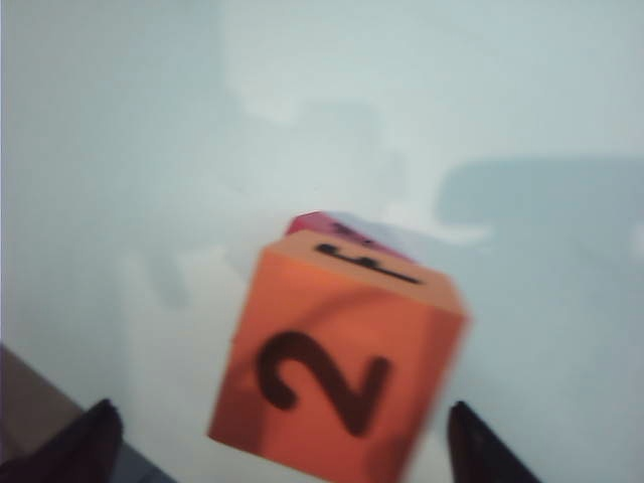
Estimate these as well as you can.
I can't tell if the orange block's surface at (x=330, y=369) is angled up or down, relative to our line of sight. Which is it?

down

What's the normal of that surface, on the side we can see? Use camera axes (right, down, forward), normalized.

(-0.16, 0.15, -0.98)

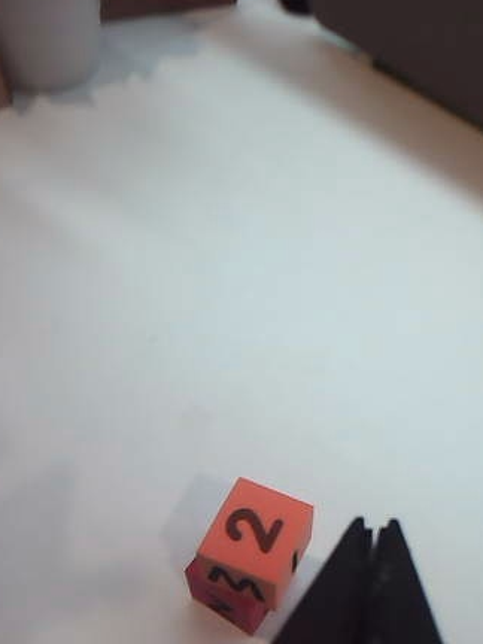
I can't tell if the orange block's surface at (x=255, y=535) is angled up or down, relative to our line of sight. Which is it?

up

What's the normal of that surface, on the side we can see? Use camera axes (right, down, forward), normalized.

(-0.06, -0.62, -0.78)

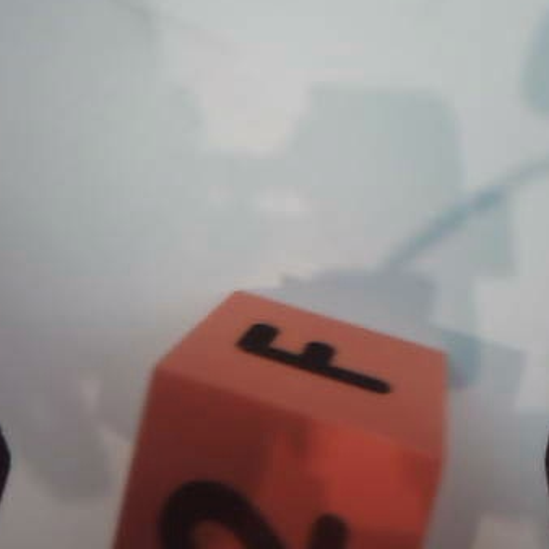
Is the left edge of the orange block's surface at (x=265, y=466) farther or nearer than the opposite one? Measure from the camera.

farther

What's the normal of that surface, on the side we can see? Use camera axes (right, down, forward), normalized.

(-0.23, 0.20, -0.95)

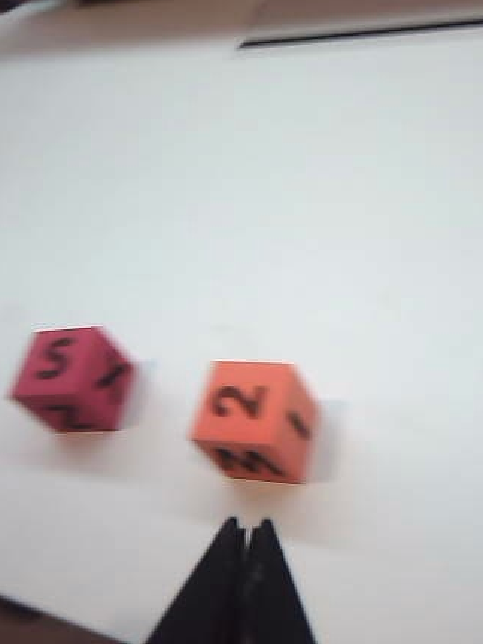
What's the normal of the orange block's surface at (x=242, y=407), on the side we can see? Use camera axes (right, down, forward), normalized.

(-0.39, -0.61, -0.69)

